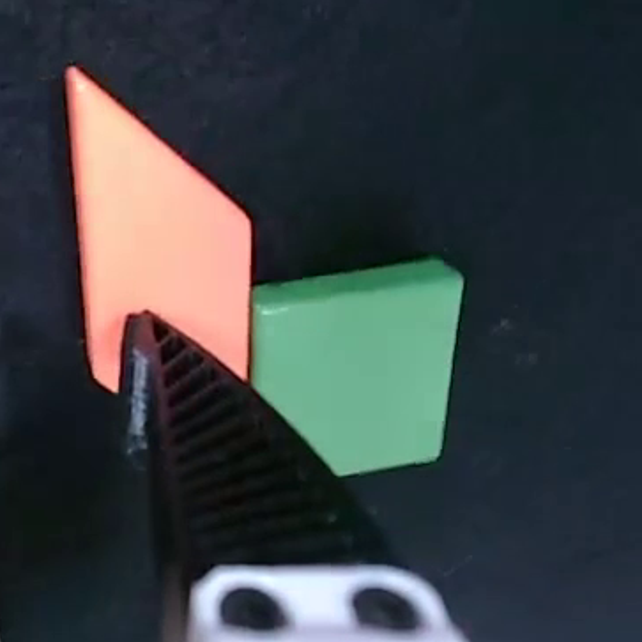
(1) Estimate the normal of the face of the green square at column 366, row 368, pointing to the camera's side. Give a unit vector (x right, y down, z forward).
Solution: [0.41, 0.42, -0.81]
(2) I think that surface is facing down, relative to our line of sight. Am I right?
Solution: yes
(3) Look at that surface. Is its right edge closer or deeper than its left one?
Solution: deeper
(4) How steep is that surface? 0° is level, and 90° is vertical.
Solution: 4°
